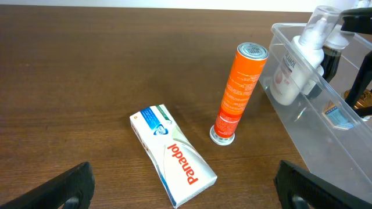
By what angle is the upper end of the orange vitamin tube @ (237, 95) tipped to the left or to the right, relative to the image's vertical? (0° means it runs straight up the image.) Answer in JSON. {"direction": "right", "degrees": 21}
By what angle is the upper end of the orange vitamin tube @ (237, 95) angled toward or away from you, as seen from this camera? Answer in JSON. {"direction": "toward", "degrees": 47}
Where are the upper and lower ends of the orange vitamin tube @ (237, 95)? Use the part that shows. (256, 44) and (218, 144)
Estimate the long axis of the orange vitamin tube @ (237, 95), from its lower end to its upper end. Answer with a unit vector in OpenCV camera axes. [0.06, -0.66, -0.75]
